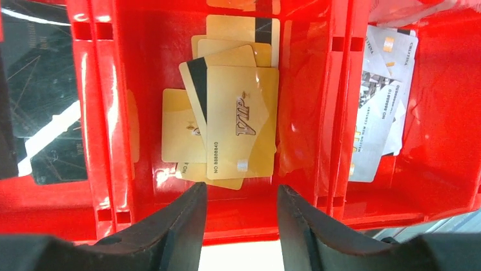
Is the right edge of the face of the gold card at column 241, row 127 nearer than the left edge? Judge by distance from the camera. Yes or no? no
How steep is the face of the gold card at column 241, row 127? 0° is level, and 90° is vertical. 3°
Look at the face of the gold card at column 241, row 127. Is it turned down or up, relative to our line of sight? down
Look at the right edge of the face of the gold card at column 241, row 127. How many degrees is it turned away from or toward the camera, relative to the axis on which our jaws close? away by 15°
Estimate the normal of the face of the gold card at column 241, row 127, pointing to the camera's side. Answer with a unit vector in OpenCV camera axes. (0.24, 0.19, -0.95)
